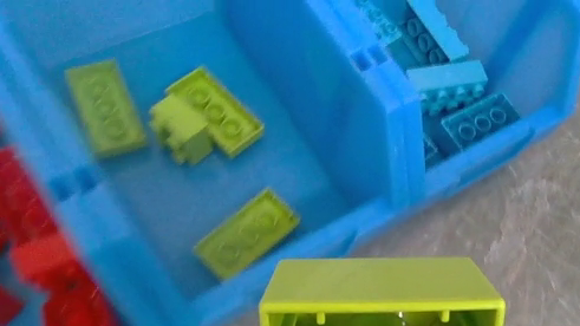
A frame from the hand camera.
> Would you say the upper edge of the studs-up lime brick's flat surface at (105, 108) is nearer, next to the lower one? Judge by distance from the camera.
no
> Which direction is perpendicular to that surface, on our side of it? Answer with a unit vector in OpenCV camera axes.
[0.05, -0.48, -0.88]
